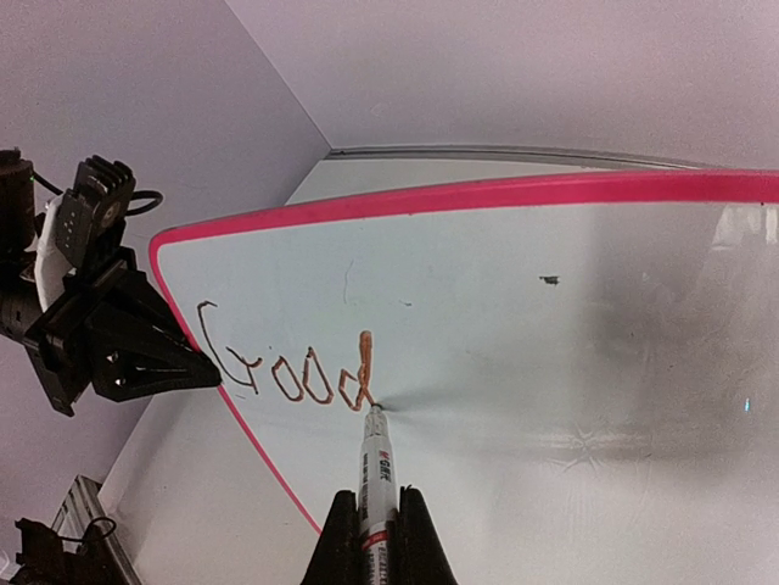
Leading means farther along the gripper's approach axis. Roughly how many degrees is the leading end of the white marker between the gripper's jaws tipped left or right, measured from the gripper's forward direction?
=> 0°.
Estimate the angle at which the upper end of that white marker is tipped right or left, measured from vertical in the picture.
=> 0°.
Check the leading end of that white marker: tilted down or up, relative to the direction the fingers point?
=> Down.
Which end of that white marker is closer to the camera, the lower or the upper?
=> Lower.
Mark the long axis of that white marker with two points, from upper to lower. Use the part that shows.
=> <377, 406> and <377, 584>
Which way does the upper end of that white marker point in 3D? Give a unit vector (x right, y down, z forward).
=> [-0.03, -0.09, 1.00]
